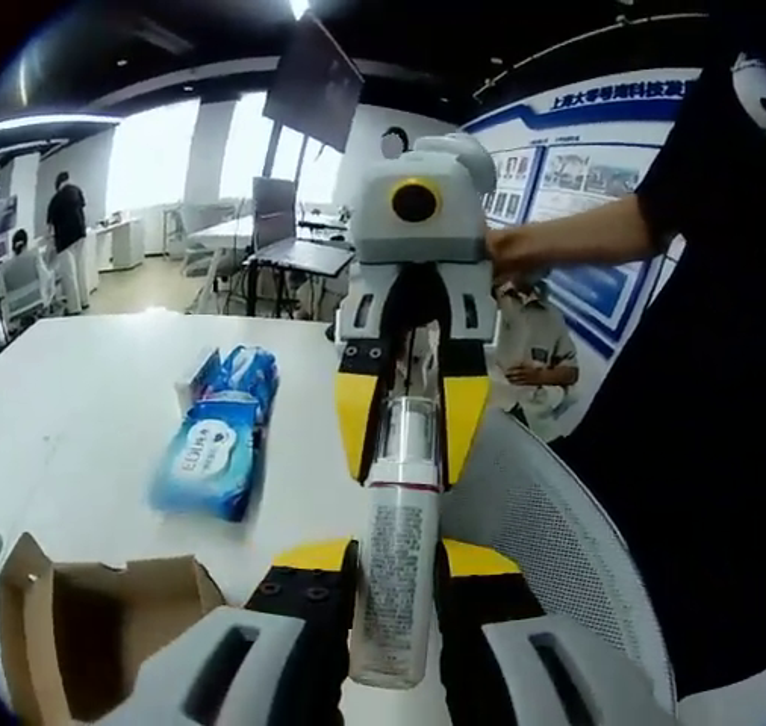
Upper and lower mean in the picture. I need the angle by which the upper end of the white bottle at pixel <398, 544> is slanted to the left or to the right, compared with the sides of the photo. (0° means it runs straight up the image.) 5° to the right
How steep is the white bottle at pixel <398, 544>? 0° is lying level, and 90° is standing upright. 18°
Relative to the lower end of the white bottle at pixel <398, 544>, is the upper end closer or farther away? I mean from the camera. farther away
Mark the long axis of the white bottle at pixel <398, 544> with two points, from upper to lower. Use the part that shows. <411, 397> and <384, 688>
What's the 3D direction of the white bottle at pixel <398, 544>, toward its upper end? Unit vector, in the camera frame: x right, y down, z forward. x=0.12, y=-0.74, z=0.67
